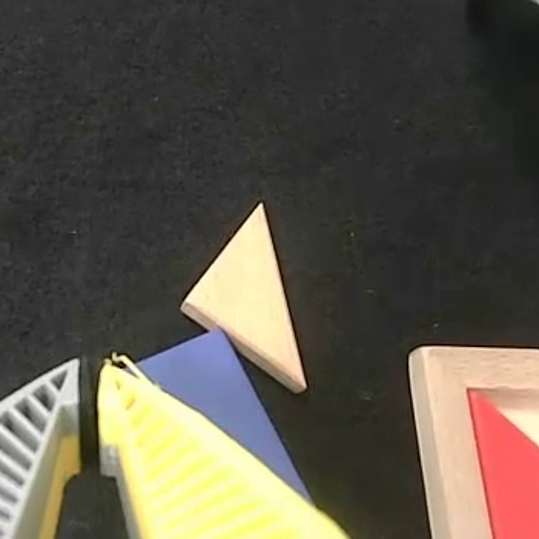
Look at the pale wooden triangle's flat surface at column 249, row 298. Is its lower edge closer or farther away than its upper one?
closer
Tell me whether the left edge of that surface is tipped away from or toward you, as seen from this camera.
toward
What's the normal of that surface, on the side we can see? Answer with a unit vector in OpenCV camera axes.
x=0.27, y=-0.38, z=-0.88
